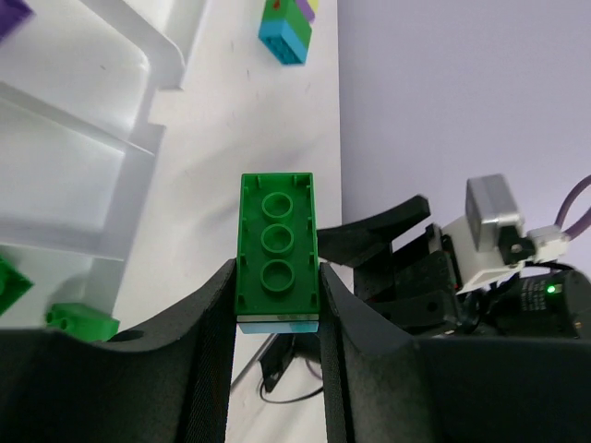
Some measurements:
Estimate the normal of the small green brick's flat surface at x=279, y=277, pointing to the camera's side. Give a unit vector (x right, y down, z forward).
[0.02, -0.62, -0.79]

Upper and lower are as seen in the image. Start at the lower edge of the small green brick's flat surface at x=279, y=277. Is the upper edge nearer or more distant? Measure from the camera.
More distant

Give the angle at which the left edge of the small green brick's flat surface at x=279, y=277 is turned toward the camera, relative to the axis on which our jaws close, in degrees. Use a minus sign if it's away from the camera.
1

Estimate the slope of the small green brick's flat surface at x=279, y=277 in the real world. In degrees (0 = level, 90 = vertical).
75 deg

